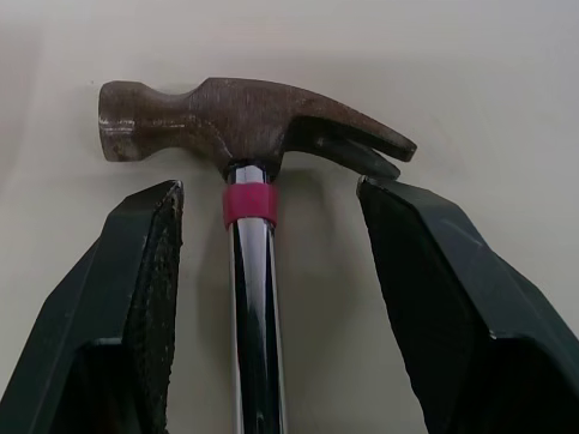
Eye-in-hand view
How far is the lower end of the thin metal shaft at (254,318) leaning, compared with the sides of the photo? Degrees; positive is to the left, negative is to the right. -3
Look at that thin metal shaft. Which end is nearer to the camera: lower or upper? lower
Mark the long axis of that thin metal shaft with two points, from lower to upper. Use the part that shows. (259,433) and (250,218)
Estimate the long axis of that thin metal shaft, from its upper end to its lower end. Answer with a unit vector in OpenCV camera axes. [0.08, 0.89, -0.46]
